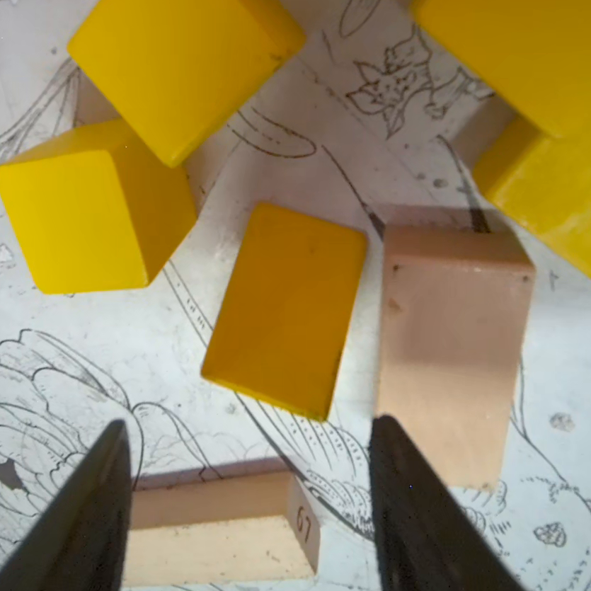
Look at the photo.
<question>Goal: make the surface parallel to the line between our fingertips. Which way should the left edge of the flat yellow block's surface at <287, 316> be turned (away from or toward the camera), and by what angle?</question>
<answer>0 deg</answer>
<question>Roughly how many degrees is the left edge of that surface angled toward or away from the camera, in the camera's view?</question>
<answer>4 deg toward the camera</answer>
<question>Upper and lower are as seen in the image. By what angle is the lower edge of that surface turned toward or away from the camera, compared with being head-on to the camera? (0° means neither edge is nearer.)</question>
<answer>9 deg toward the camera</answer>
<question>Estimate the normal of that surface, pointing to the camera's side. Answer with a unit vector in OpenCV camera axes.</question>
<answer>(0.09, -0.19, -0.98)</answer>
